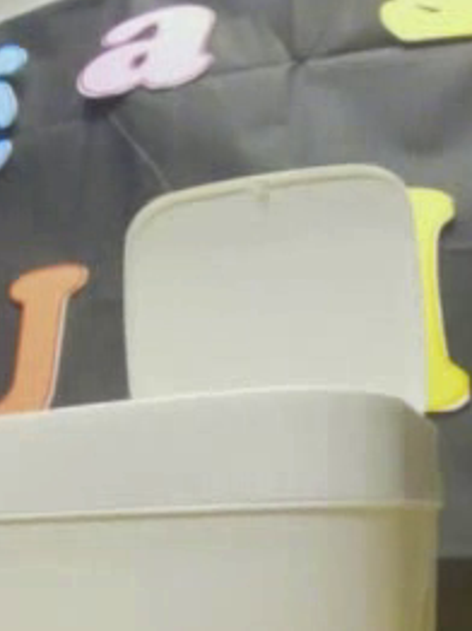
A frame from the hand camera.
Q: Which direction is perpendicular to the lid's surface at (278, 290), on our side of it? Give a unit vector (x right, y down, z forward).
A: [-0.34, -0.19, -0.92]
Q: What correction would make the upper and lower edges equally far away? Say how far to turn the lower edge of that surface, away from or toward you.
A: Turn it 14° away from me.
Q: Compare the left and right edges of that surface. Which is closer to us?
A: Right.
